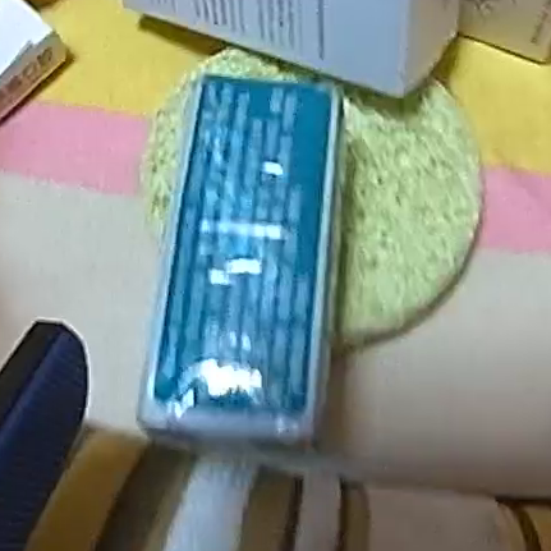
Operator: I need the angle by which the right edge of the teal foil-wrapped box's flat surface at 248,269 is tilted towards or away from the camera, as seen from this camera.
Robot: 8 deg towards the camera
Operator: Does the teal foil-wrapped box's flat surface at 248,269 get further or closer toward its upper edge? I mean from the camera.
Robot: Further
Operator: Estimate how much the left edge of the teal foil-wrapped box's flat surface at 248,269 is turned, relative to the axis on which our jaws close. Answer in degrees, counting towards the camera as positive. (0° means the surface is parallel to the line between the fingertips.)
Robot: -2
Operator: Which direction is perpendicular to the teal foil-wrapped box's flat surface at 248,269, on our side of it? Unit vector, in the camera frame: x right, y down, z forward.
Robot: (-0.10, -0.27, -0.96)
